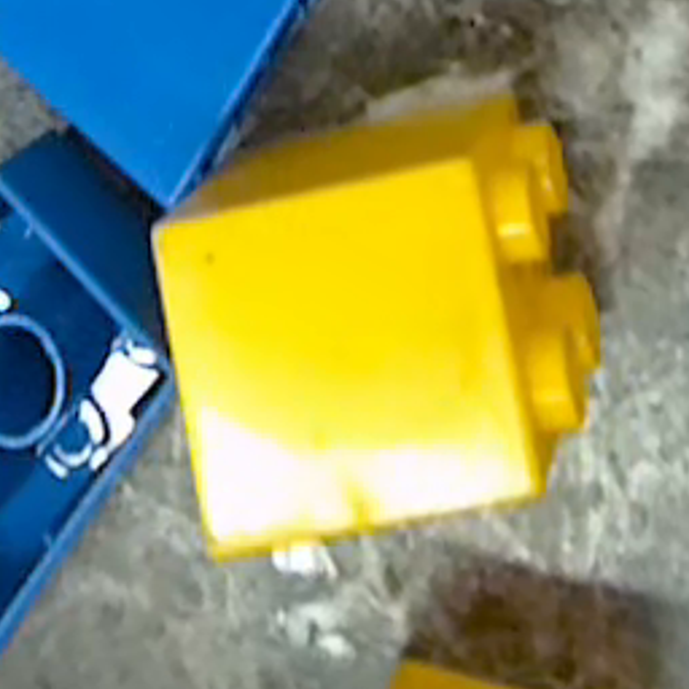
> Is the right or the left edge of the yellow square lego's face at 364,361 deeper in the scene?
left
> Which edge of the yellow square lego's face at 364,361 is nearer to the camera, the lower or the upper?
upper
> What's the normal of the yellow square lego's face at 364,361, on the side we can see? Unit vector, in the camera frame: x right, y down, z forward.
(-0.25, 0.30, -0.92)
